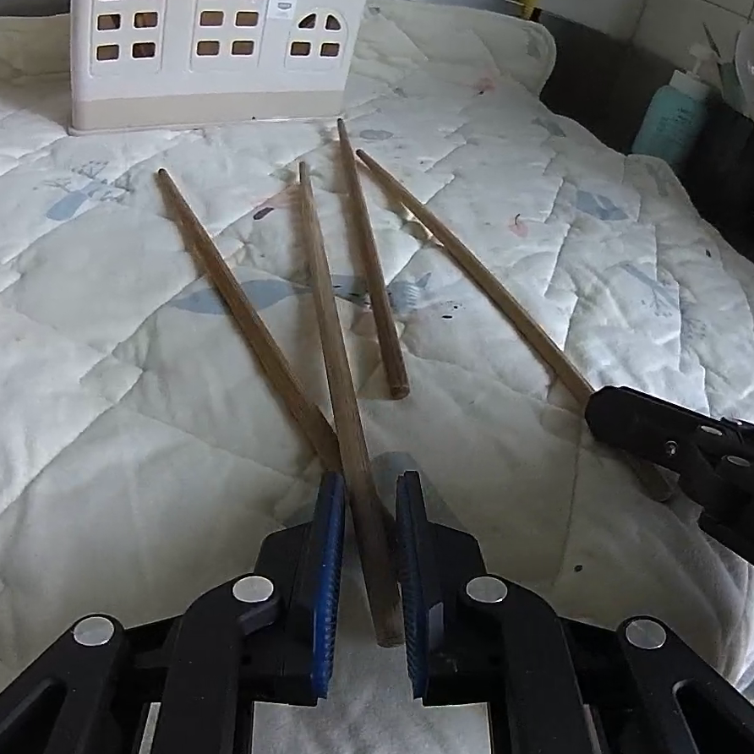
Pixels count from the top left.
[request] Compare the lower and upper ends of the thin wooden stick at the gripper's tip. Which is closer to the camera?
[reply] lower
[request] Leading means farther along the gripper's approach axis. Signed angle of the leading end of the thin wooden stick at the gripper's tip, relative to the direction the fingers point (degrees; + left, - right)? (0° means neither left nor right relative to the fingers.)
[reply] 12
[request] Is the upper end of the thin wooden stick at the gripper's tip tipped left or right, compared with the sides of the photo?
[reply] left
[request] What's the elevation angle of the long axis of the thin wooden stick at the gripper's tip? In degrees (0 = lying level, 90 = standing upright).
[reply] 0°
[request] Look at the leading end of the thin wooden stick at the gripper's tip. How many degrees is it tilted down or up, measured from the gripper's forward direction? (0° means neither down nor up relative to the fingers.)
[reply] 31° up
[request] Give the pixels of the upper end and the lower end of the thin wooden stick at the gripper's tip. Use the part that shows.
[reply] (300, 162) and (394, 645)
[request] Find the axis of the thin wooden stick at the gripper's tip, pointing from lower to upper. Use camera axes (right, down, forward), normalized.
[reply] x=-0.19, y=-0.74, z=0.65
